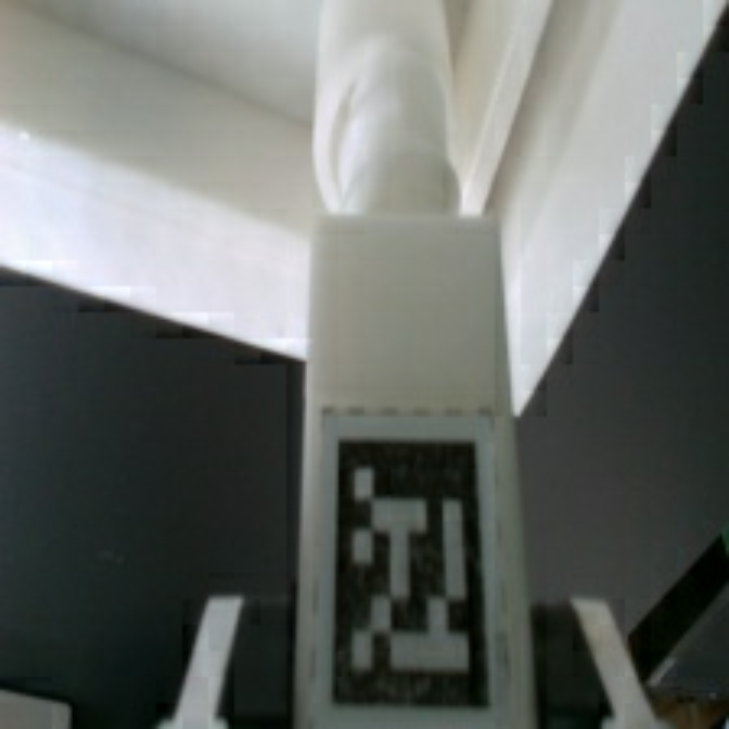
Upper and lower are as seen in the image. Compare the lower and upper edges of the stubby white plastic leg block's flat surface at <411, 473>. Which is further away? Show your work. Normal (right, down, forward): [0.00, -0.29, -0.96]
Result: Upper
